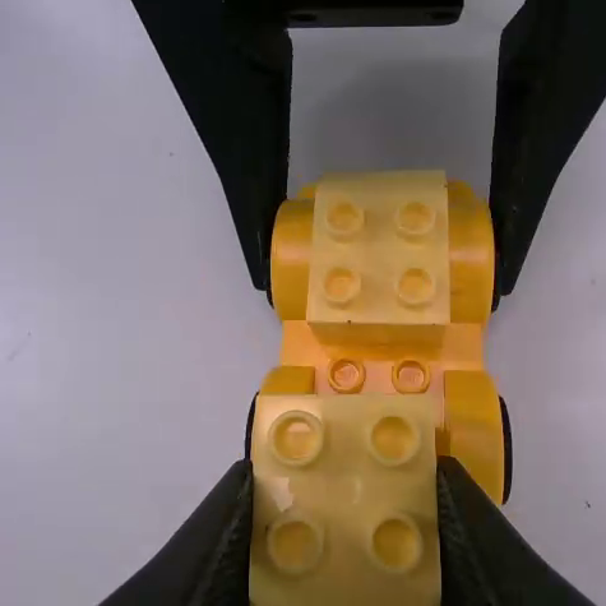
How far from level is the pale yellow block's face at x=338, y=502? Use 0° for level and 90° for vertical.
3°
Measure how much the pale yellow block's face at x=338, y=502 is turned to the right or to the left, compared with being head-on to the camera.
Left by 2°
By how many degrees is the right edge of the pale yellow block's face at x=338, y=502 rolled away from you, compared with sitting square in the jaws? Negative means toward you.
0
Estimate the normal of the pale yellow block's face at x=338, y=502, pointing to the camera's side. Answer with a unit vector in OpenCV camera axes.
x=-0.10, y=-0.35, z=-0.93
